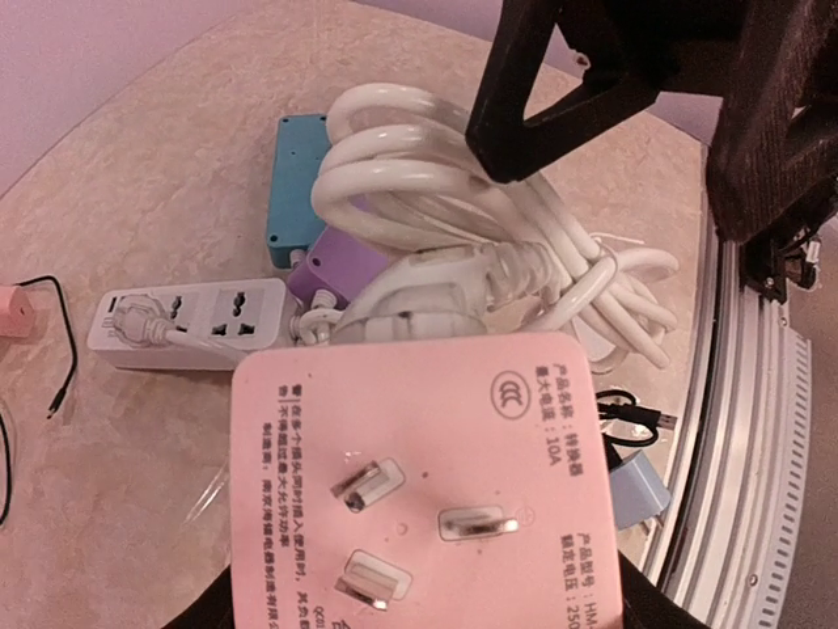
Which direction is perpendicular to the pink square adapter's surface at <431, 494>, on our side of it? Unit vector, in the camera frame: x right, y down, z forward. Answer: [-0.01, -0.39, -0.92]
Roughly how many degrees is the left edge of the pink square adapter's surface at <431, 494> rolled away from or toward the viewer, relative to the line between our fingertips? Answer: 0 deg.
